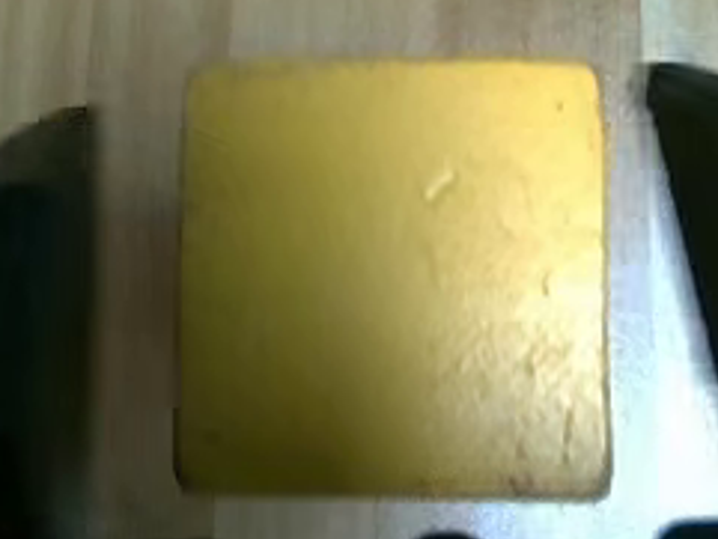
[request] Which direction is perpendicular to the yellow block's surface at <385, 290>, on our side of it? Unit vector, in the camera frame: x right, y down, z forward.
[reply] [0.01, -0.04, -1.00]
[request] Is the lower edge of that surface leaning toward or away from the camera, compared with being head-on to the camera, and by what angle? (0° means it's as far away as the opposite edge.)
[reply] toward by 1°
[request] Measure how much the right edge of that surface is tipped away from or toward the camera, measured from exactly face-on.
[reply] away by 2°
